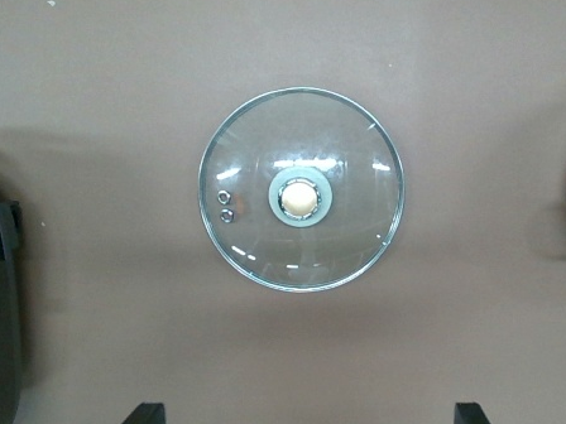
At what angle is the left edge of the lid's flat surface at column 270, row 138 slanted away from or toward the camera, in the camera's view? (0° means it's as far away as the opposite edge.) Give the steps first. Normal (right, down, forward): x=-0.07, y=0.14, z=-0.99
Result: 5 degrees away.
